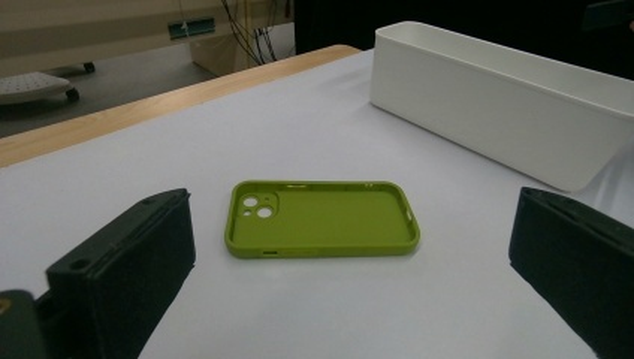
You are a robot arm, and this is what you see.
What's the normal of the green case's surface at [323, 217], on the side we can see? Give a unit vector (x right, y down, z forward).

x=0.07, y=-0.76, z=-0.65

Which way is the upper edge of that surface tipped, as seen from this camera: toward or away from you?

away

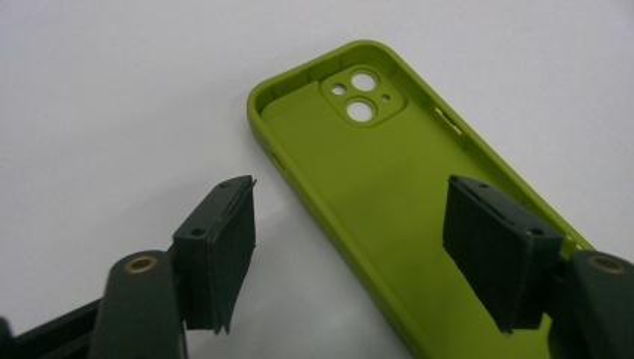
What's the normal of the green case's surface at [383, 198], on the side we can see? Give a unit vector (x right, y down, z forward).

x=0.09, y=-0.42, z=-0.90

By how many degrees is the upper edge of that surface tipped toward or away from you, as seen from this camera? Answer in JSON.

{"direction": "away", "degrees": 23}

